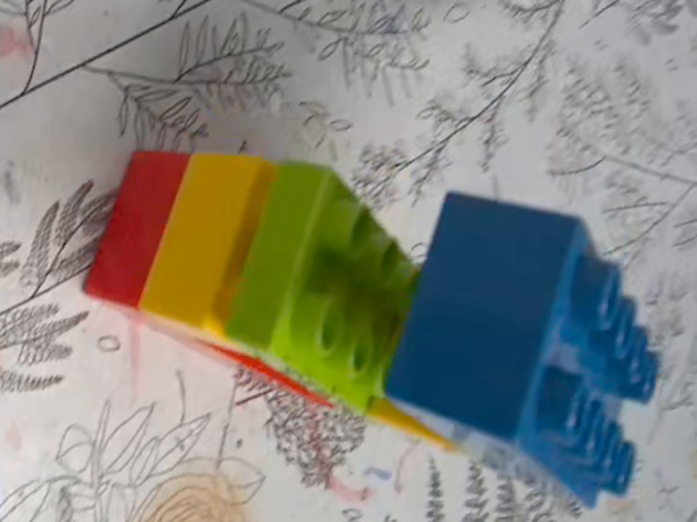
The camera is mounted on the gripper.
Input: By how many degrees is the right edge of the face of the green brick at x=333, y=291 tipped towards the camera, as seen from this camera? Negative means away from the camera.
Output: -46
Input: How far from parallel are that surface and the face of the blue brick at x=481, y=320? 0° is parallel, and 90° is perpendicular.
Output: 70°
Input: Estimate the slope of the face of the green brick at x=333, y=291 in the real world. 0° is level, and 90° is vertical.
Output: 4°
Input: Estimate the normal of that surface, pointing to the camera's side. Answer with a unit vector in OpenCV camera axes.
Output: x=0.73, y=0.11, z=-0.68
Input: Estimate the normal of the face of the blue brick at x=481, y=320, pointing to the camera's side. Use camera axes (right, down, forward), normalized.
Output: x=-0.30, y=-0.34, z=-0.89
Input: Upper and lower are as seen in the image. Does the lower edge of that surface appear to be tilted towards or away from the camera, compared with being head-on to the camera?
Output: towards
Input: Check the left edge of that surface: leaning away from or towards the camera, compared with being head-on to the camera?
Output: away
